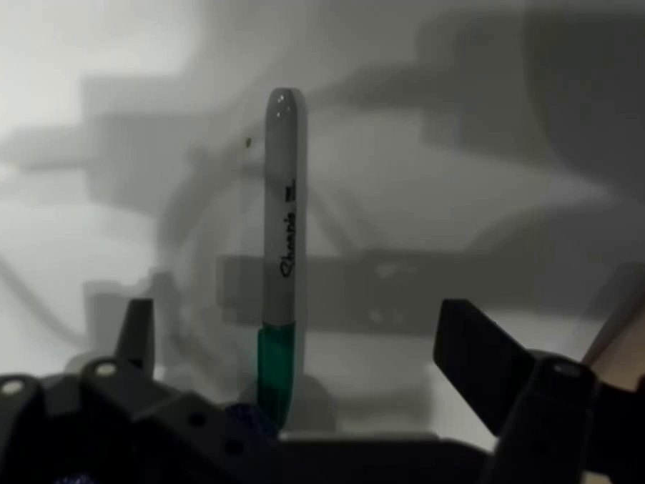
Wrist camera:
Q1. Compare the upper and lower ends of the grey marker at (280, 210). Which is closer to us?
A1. the upper end

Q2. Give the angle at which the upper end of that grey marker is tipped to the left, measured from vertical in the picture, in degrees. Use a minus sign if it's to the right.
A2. -2

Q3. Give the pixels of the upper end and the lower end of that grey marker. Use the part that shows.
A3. (283, 88) and (277, 326)

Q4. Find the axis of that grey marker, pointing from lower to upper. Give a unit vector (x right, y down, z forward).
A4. x=0.05, y=-0.97, z=-0.26

